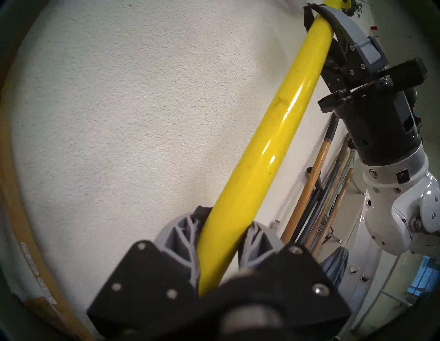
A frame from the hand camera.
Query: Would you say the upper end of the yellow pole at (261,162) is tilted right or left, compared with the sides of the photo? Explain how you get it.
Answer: Ends: upper (324,17); lower (194,291)
Result: right
